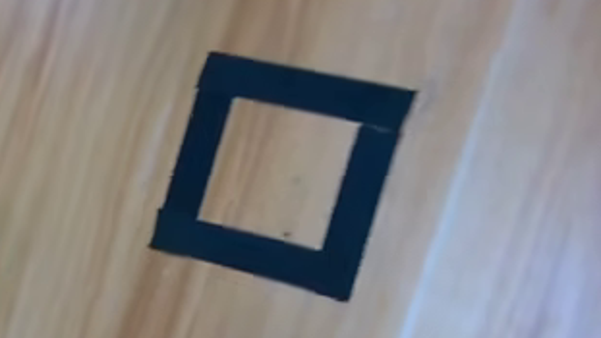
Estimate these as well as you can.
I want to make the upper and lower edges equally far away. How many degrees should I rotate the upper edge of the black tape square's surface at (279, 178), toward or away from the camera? Turn it toward the camera by 14 degrees
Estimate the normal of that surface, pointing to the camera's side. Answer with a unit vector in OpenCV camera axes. x=-0.09, y=-0.26, z=-0.96
